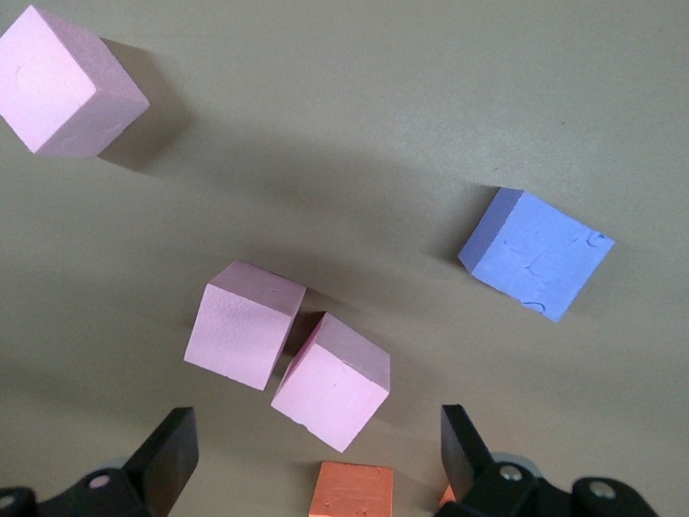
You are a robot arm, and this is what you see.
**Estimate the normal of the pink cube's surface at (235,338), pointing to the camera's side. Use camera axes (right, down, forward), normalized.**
[-0.08, 0.21, -0.97]

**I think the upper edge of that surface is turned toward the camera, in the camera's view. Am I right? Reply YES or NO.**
YES

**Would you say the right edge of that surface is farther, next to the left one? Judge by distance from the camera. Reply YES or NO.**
NO

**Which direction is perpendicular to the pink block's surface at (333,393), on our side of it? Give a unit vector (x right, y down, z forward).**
[-0.10, 0.22, -0.97]

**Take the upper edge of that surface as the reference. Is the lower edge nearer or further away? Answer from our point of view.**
further away

